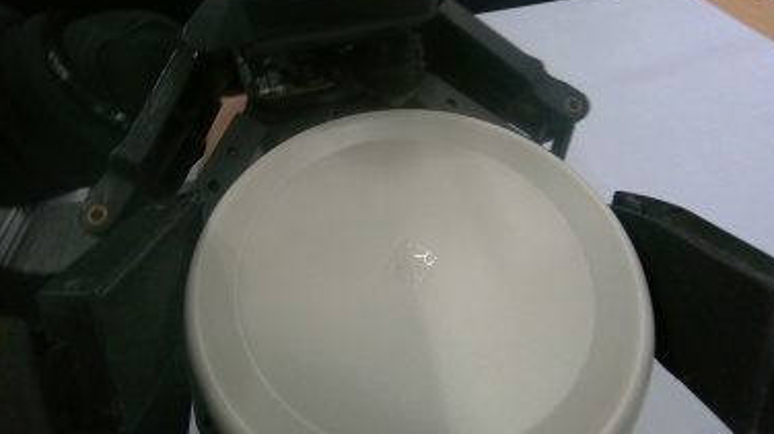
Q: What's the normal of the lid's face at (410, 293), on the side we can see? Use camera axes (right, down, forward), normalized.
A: (0.03, -0.53, -0.85)
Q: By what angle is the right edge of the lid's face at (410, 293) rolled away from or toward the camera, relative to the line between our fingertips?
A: toward by 1°
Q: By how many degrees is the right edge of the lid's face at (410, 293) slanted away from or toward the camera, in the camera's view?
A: away by 5°
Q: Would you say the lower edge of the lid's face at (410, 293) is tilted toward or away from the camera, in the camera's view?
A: toward
